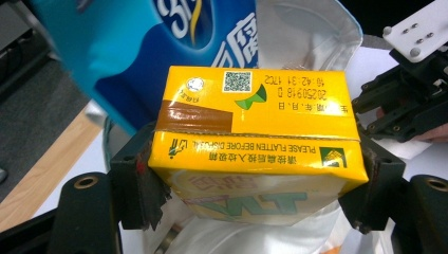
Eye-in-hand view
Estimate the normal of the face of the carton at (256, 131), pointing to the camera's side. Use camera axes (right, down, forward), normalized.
[-0.05, -0.43, -0.90]
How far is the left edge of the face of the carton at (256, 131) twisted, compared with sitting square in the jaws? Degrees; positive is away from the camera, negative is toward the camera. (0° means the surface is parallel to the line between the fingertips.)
3
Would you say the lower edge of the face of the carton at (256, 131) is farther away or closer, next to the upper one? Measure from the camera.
closer
